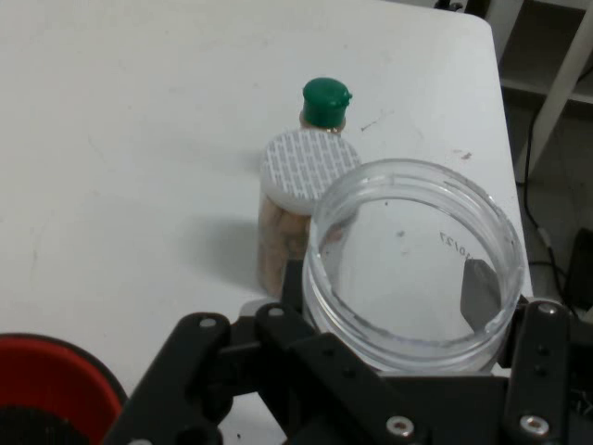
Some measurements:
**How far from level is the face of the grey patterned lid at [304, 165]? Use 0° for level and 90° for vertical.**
2 degrees

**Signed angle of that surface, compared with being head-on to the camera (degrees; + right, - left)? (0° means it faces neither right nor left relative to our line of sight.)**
7

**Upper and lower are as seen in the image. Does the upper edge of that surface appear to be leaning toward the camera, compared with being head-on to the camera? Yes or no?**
no

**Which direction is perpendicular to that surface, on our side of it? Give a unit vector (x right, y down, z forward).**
x=0.08, y=-0.64, z=-0.77

